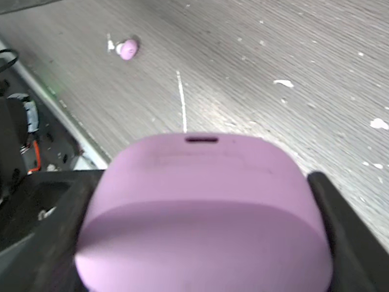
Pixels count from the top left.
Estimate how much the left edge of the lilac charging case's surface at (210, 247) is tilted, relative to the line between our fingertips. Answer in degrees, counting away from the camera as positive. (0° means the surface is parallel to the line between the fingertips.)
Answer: 1
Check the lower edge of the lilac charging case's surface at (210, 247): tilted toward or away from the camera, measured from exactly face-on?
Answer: Away.
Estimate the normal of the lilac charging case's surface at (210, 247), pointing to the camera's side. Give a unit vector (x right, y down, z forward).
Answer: (-0.02, 0.57, -0.82)
